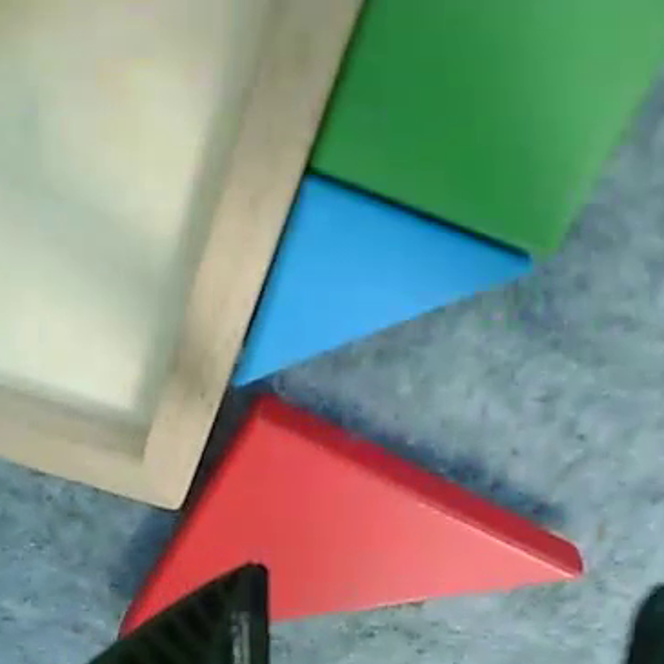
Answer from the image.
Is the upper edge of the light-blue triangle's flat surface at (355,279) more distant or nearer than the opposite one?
nearer
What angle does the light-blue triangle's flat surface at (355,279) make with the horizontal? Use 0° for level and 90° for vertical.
2 deg
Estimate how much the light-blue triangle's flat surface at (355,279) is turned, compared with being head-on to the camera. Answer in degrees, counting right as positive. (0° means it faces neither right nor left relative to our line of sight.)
-1
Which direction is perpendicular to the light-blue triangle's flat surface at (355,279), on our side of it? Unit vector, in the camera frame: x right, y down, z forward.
x=-0.04, y=0.49, z=-0.87
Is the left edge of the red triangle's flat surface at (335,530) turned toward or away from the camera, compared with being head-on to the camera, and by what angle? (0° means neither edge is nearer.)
5 deg away
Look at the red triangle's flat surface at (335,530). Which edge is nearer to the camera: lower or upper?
upper
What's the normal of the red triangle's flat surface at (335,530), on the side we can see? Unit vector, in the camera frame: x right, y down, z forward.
x=-0.07, y=0.48, z=-0.88
